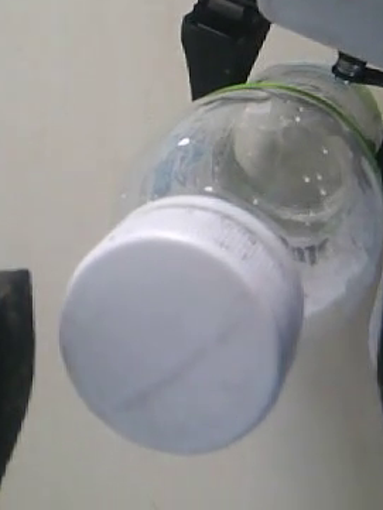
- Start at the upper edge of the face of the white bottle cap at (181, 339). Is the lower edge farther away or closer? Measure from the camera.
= farther away
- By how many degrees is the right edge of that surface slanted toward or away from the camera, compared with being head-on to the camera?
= toward the camera by 20°
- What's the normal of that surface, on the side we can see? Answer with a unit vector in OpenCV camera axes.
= x=-0.31, y=0.28, z=-0.91
